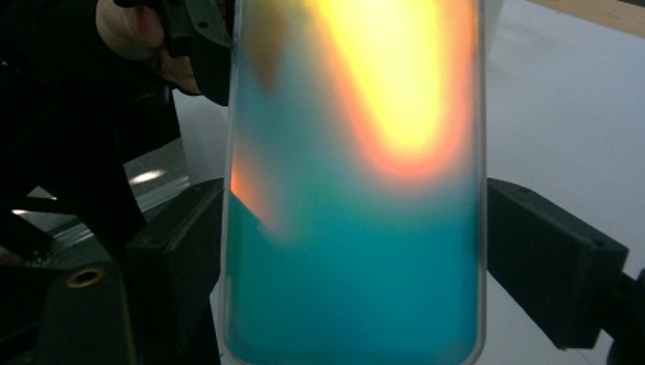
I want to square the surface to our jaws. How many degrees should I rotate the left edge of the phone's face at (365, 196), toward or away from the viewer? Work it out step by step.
Normal (right, down, forward): [0.01, -0.10, -0.99]
Line between the fingertips: [1.00, 0.01, 0.01]
Result: 0°

